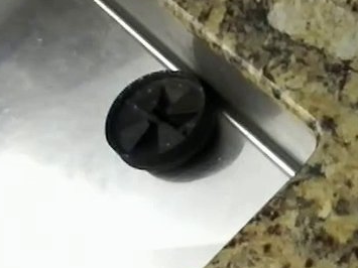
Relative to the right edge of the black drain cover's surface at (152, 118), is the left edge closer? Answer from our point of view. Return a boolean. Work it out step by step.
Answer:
Normal (right, down, forward): (-0.40, -0.46, -0.79)
Result: false
